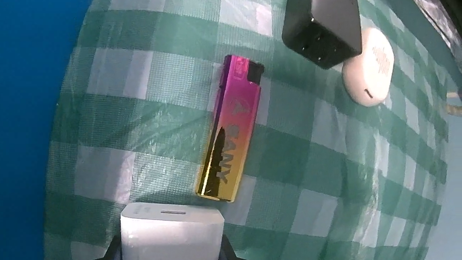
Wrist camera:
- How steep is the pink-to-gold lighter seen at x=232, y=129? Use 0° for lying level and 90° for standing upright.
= 3°.
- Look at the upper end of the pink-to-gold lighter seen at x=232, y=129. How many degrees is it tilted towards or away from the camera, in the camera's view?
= Away from the camera by 6°.
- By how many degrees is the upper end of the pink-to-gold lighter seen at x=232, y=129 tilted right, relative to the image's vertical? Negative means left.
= 12
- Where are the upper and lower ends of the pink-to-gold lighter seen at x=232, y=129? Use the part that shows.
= x=245, y=57 and x=215, y=200
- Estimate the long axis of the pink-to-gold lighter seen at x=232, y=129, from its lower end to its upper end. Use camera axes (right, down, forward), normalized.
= x=0.22, y=-0.97, z=0.09
